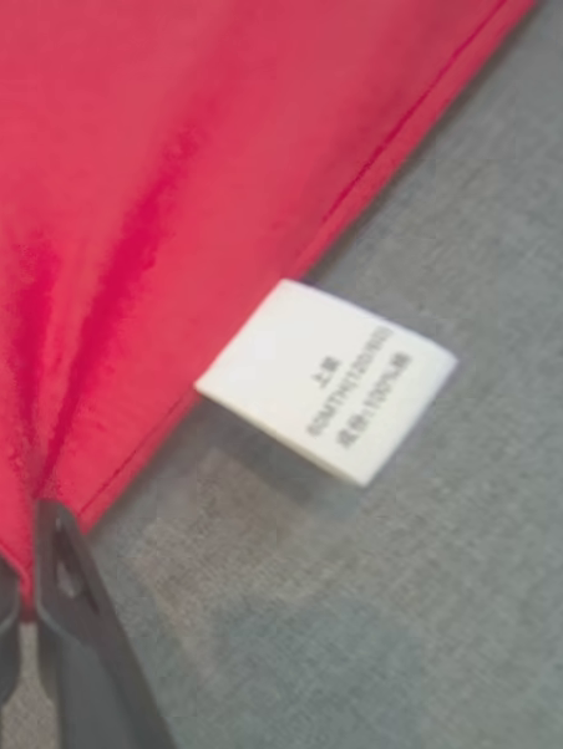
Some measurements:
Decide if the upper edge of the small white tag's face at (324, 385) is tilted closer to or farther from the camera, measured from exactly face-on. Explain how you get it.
Normal (right, down, forward): [-0.07, -0.43, -0.90]
Result: Farther from the camera
